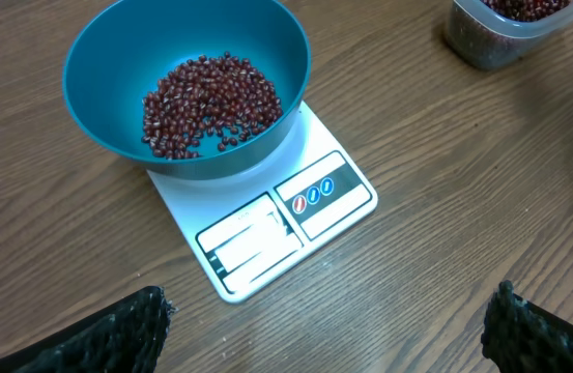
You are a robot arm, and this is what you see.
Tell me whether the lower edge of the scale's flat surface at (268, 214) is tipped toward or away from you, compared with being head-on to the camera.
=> toward me
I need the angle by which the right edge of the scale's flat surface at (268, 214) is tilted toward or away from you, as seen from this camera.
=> 3 degrees toward me
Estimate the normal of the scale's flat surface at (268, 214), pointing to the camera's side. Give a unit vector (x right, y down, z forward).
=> (-0.01, -0.34, -0.94)
